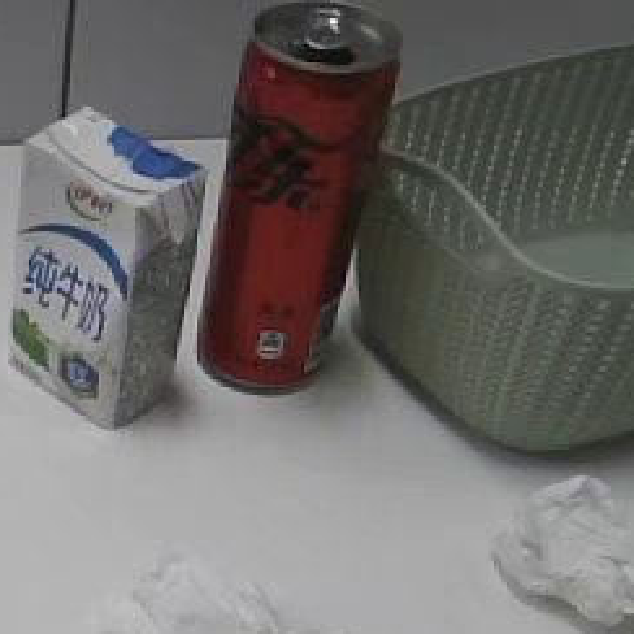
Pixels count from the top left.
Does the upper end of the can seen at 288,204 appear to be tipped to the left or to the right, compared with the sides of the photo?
right
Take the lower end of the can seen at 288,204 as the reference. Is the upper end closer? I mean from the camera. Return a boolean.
true
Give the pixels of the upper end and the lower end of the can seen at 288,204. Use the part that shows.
325,1 and 255,389
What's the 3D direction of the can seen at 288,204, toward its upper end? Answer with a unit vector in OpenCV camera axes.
[0.15, -0.81, -0.57]
